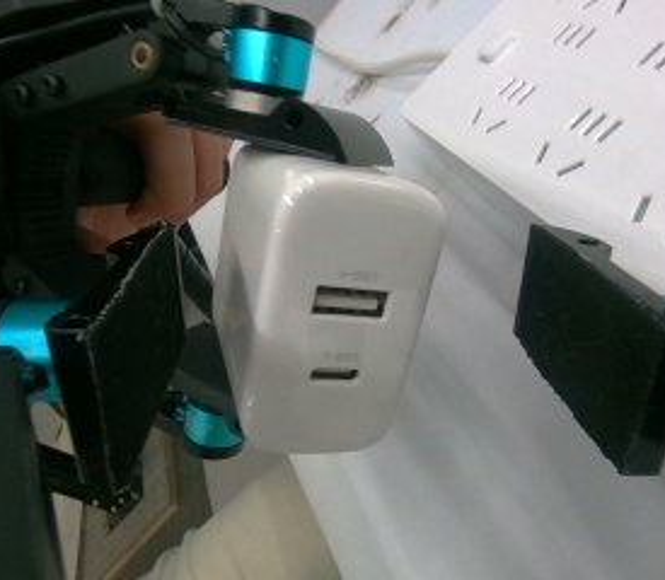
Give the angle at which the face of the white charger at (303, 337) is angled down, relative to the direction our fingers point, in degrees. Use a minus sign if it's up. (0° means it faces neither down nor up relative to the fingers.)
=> 3
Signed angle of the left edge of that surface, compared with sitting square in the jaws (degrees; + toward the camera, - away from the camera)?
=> 7
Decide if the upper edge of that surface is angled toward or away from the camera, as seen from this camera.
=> toward
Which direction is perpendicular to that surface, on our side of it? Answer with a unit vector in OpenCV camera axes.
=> (0.17, 0.35, -0.92)
